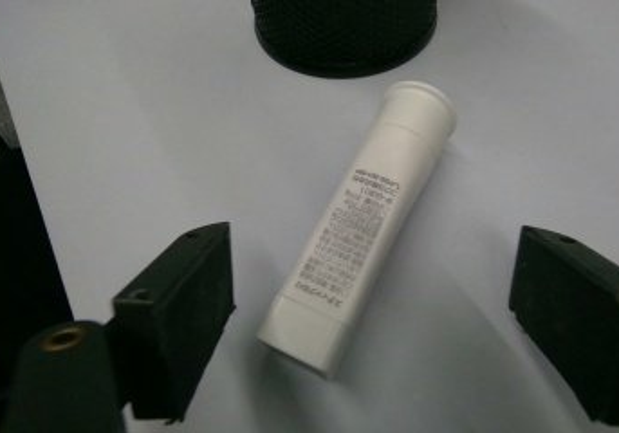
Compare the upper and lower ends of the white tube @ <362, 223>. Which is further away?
Upper.
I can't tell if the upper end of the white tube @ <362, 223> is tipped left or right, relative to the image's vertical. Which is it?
Right.
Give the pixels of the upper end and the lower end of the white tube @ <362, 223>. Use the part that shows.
<435, 89> and <289, 356>
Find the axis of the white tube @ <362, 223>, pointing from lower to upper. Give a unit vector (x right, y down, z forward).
[0.49, -0.80, 0.35]
